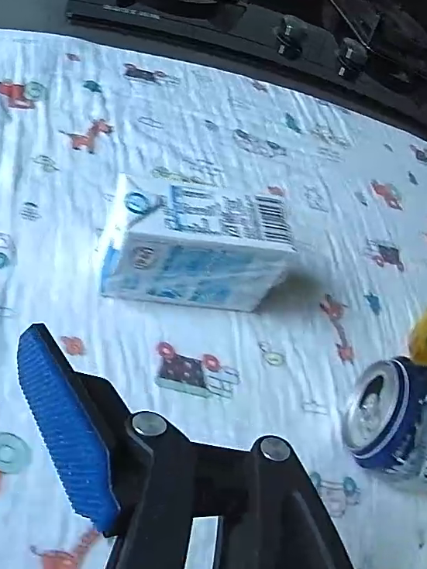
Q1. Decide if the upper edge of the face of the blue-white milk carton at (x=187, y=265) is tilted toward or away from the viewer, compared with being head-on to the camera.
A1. toward the viewer

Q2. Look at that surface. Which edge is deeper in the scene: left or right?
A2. the right edge

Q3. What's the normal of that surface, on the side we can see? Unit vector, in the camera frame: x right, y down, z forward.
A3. [0.11, 0.84, -0.52]

